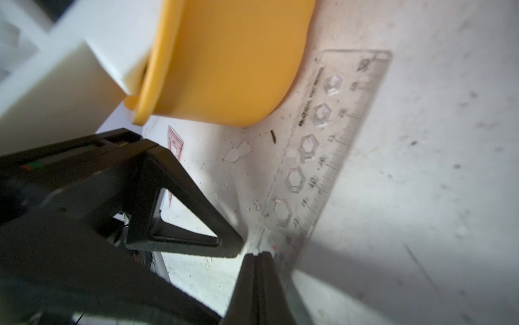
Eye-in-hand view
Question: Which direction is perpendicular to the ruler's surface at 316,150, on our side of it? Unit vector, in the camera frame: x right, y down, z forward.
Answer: [-0.75, -0.08, -0.65]

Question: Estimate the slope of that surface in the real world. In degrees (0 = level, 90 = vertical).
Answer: 0°

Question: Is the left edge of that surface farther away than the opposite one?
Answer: Yes

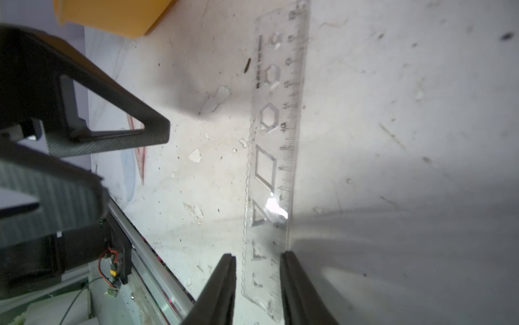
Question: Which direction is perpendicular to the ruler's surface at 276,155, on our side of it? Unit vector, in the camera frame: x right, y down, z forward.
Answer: [-0.63, 0.08, -0.78]

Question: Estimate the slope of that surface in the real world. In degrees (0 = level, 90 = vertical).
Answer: 0°

